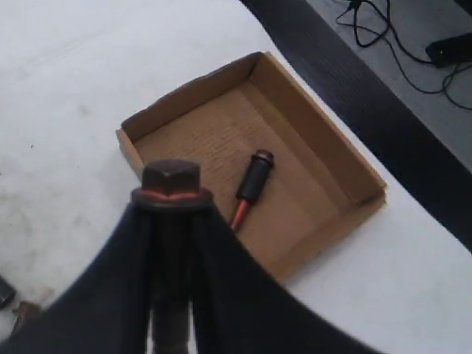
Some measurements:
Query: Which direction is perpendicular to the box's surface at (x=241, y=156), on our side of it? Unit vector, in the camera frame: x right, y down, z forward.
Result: (0.21, -0.29, -0.93)
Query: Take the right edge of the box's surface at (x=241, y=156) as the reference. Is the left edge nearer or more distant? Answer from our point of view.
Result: Nearer.
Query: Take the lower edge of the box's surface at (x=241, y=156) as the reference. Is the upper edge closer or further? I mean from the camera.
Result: Further.
